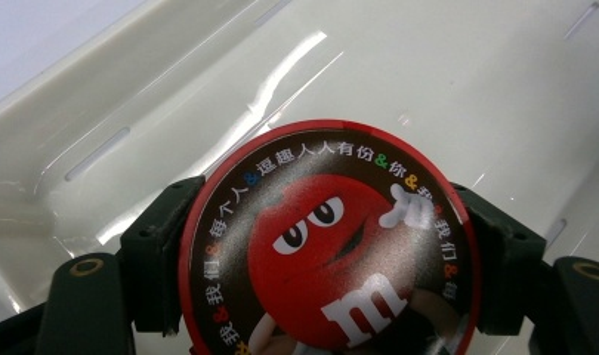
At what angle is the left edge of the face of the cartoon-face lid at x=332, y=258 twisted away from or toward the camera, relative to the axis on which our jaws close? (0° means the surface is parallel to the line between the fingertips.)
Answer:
Toward by 1°.
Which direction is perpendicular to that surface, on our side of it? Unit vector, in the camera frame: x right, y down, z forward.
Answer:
(0.05, -0.13, -0.99)
